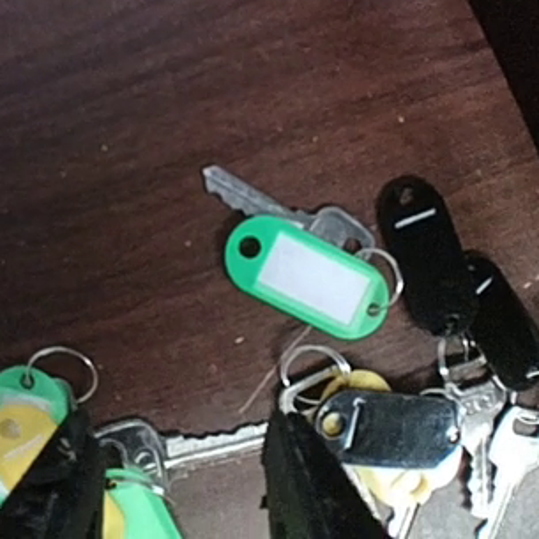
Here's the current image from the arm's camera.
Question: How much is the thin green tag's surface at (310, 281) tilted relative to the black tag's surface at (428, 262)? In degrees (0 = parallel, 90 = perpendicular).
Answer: 3°

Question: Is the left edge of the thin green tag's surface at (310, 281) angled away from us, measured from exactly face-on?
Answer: No

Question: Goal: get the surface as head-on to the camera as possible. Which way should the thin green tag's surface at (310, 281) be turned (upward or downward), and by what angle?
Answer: Turn it 2° down

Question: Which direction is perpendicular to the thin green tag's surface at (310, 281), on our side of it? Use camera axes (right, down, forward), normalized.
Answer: (0.15, -0.05, -0.99)

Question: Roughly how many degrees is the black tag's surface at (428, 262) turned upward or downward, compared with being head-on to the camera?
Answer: 7° up

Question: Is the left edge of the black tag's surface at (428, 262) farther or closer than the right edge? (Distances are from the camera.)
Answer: Closer

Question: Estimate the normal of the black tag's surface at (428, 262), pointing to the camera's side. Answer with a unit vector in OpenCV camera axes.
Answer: (0.13, -0.10, -0.99)

